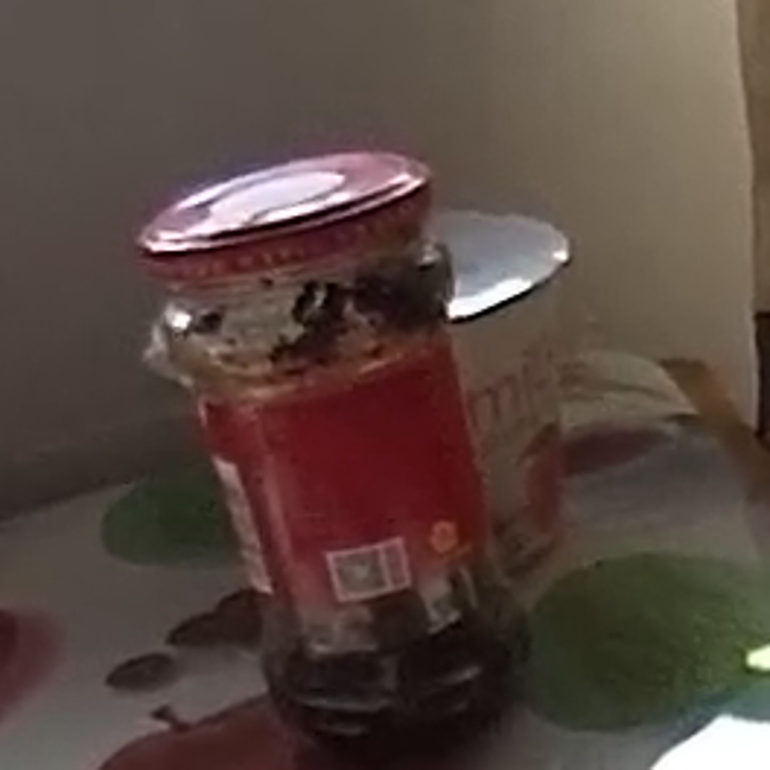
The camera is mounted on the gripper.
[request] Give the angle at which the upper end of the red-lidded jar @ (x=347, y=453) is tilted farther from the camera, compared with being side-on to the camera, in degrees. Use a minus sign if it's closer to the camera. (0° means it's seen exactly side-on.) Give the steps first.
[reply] Ends: upper (x=272, y=164); lower (x=422, y=745)
Axis, lower to upper (right, down, forward): x=-0.22, y=-0.92, z=-0.32
Result: -21
